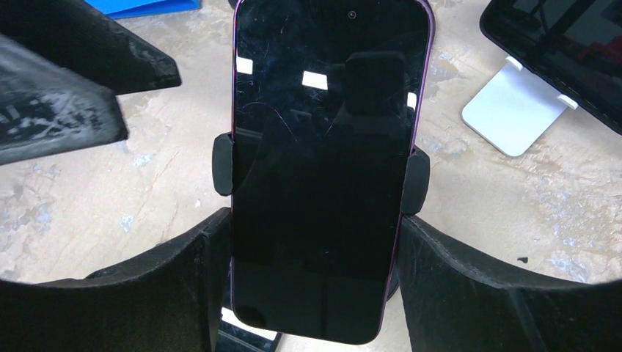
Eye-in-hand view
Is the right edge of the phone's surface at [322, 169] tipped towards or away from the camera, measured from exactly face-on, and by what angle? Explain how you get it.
Normal (right, down, forward): [-0.14, 0.25, -0.96]
Result: towards by 6°

